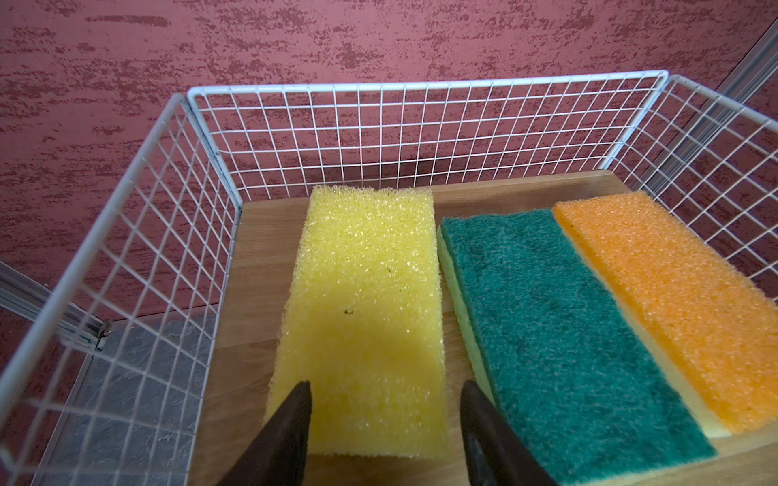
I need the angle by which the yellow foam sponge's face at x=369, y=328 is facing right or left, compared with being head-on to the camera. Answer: 1 deg right
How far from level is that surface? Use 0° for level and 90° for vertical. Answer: 2 deg
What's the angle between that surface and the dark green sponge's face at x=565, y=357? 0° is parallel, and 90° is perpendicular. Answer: 2 deg
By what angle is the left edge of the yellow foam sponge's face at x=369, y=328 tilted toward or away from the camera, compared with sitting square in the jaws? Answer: 3 deg toward
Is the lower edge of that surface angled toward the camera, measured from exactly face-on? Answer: yes
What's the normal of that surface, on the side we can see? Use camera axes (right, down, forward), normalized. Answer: x=0.07, y=-0.60, z=-0.80
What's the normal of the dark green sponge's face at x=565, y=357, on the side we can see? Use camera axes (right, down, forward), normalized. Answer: x=0.06, y=-0.62, z=-0.79
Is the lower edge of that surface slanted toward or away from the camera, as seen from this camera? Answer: toward
